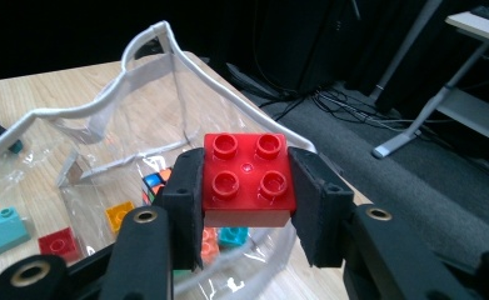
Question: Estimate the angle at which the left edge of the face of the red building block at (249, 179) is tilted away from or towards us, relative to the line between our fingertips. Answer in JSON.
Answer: {"direction": "away", "degrees": 1}

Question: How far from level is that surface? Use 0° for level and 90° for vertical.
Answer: 13°

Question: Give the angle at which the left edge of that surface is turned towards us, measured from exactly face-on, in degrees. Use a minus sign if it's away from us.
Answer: 5

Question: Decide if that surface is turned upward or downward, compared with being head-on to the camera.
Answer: up

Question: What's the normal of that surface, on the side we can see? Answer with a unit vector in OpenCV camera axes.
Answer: (0.05, -0.59, -0.80)

